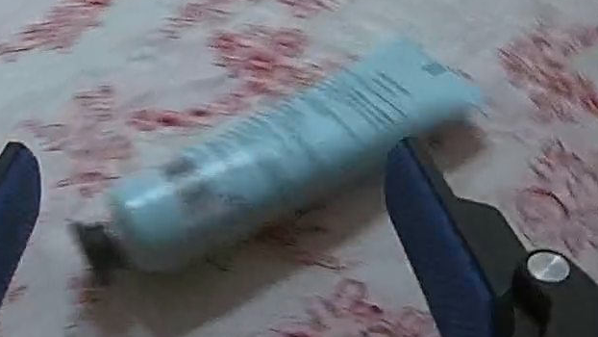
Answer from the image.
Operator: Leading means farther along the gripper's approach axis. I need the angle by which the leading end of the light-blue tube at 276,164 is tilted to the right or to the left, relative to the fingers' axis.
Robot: right by 61 degrees
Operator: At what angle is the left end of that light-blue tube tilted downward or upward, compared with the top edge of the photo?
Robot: down by 29 degrees
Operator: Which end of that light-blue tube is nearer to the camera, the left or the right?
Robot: left
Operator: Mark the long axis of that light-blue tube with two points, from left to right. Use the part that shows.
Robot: 85,261 and 459,54
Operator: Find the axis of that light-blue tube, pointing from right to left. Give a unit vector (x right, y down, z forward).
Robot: [-0.79, 0.46, -0.41]
